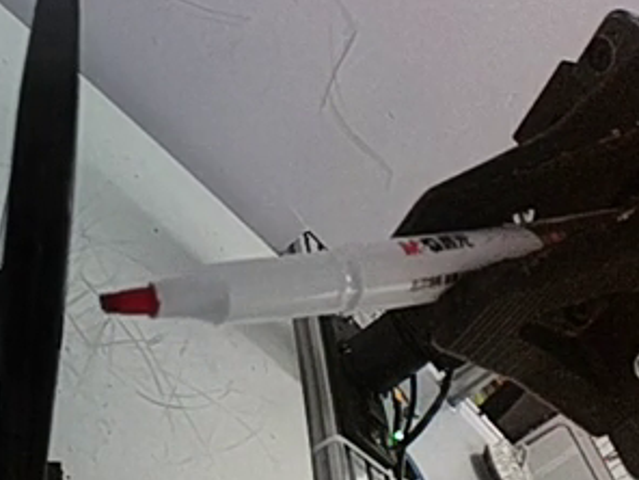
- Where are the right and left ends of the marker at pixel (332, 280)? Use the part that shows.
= (562, 234) and (101, 313)
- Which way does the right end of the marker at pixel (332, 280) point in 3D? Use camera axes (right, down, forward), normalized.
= x=0.82, y=-0.10, z=0.56
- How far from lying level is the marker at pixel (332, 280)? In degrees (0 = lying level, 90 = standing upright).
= 33°
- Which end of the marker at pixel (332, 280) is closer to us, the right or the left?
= left
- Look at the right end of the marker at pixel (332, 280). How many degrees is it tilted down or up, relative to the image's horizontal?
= up by 10°
